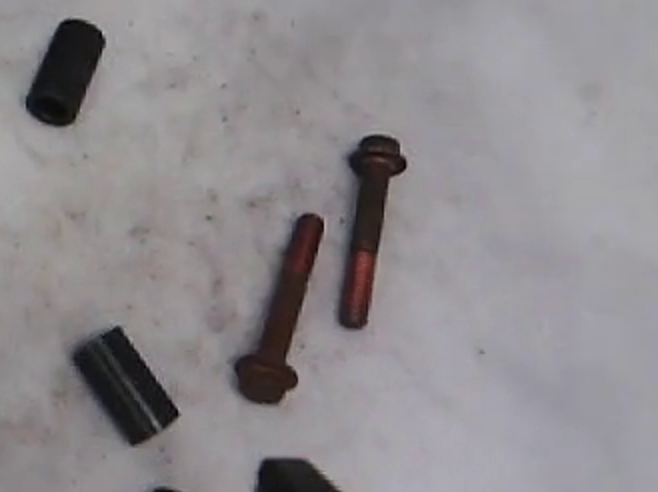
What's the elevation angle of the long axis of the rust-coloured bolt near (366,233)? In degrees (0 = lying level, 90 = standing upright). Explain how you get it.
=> Ends: lower (351,329); upper (382,136)
Axis, upper to lower (right, down, forward): [-0.15, 0.88, -0.45]
Up: [0.54, -0.35, -0.77]
Result: 3 deg
